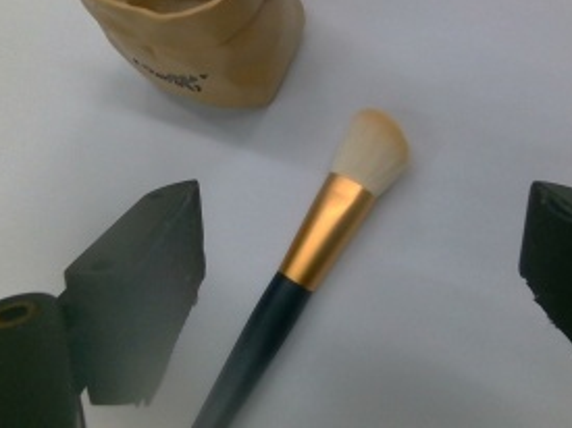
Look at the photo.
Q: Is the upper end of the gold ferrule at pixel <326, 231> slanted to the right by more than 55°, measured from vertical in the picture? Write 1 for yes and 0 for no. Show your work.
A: Ends: upper <357, 183>; lower <295, 281>
Result: 0
